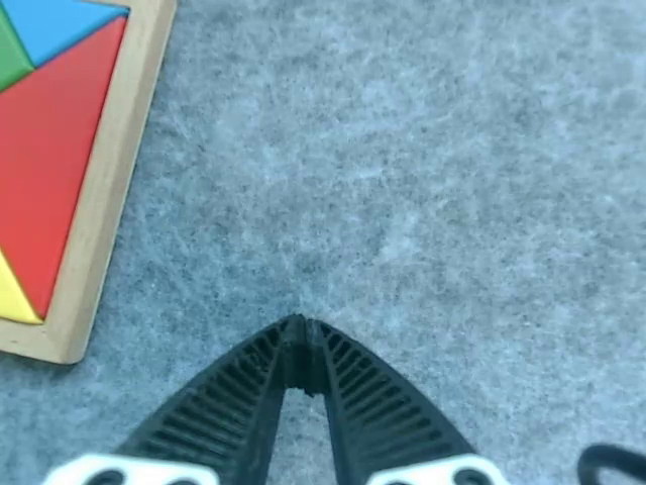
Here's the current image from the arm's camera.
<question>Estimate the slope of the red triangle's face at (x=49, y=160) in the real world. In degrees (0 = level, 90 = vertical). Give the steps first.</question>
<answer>Normal (right, down, forward): [-0.04, -0.14, -0.99]
Up: [-0.08, -0.15, -0.99]
Result: 3 deg</answer>
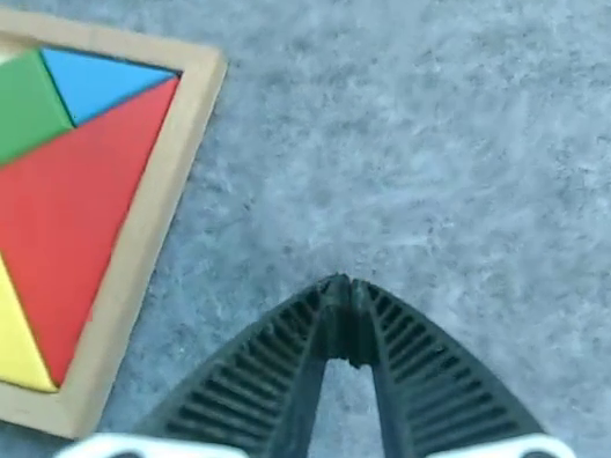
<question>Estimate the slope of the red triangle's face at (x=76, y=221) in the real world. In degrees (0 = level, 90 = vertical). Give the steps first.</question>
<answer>Normal (right, down, forward): [-0.11, -0.26, -0.96]
Up: [-0.15, -0.27, -0.95]
Result: 3 deg</answer>
